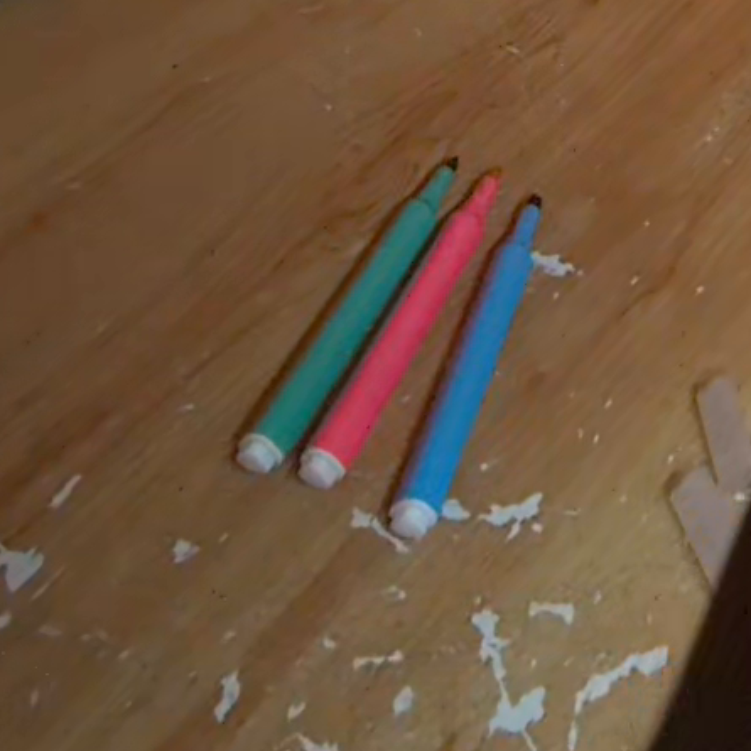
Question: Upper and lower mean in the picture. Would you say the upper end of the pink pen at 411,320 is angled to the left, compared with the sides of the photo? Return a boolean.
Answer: false

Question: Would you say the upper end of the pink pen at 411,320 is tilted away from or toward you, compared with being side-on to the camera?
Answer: away from me

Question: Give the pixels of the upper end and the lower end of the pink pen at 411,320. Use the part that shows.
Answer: 498,176 and 311,484

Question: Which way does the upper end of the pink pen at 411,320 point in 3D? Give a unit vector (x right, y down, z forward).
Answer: (0.47, -0.78, 0.41)

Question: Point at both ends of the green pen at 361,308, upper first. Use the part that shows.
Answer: 454,164 and 253,473

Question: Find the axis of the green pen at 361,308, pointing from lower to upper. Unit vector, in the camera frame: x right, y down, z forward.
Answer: (0.47, -0.79, 0.40)

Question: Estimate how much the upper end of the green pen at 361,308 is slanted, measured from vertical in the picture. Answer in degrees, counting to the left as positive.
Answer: -33

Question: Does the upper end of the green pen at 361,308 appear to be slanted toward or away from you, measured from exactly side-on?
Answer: away from me

